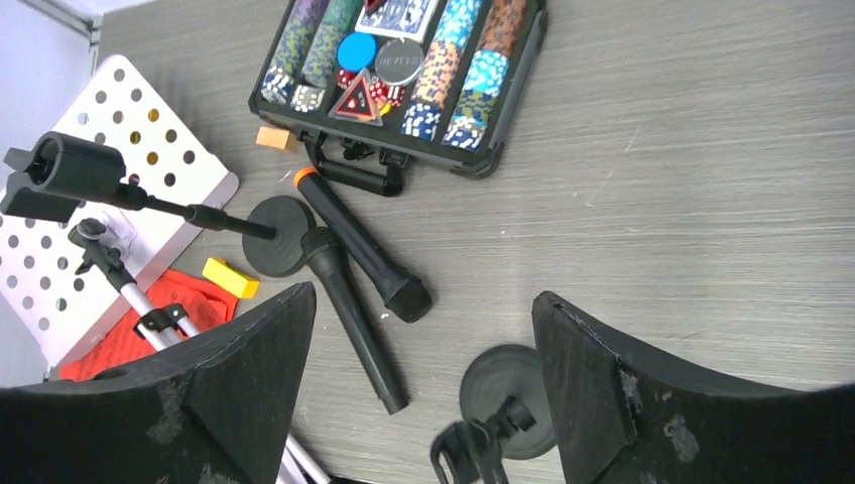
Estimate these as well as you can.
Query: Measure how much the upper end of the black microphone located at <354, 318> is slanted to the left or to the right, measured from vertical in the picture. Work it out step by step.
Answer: Ends: upper <311, 229>; lower <399, 410>
Result: 26° left
